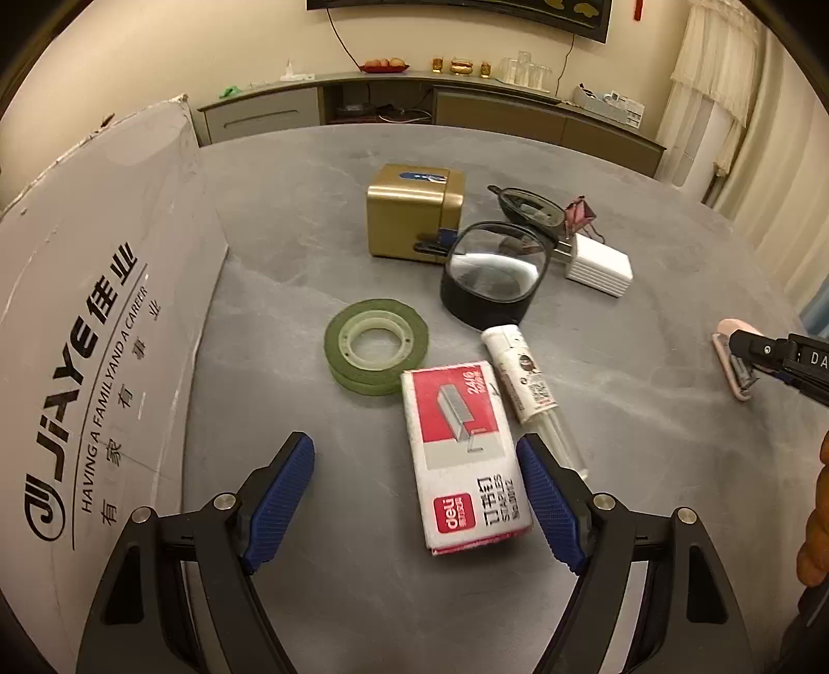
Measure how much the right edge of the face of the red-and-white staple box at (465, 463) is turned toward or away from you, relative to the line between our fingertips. 1° away
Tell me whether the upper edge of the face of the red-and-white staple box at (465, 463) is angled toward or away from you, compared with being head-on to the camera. away
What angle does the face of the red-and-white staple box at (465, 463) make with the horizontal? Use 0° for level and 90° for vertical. 2°
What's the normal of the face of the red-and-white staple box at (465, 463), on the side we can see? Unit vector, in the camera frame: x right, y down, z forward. x=0.04, y=-0.58, z=-0.81
